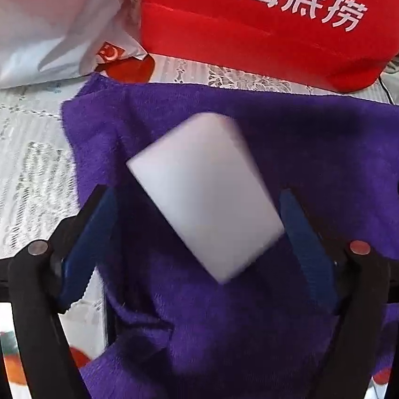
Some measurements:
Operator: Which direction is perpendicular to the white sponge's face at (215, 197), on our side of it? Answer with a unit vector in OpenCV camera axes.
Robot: (0.14, 0.15, -0.98)
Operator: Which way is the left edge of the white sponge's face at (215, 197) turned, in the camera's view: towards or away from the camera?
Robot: Towards
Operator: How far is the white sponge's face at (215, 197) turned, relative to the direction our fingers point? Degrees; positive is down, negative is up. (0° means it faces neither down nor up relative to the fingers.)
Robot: -23
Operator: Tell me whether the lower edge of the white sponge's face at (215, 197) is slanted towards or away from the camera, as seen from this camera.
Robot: Away
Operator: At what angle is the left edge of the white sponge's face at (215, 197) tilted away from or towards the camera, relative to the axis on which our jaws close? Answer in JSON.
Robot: {"direction": "towards", "degrees": 7}
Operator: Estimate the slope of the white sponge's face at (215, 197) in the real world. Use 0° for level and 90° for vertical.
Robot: 23°
